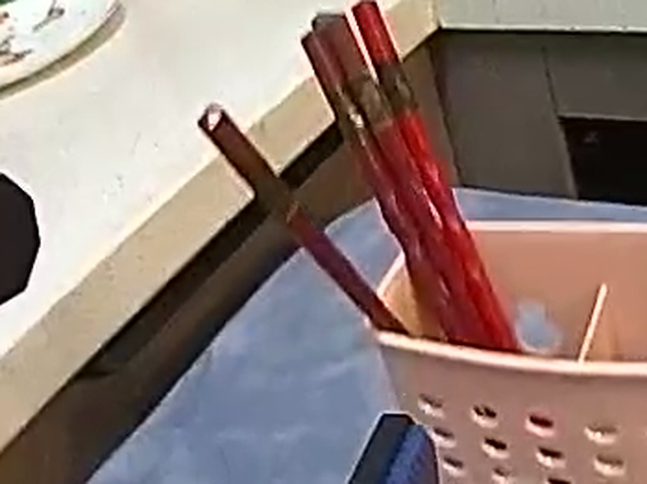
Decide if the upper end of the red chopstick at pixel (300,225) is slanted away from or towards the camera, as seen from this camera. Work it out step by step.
Ends: upper (204,111); lower (400,336)
Axis, lower to upper (right, down, forward): x=-0.49, y=-0.55, z=-0.68
Result: Towards the camera.
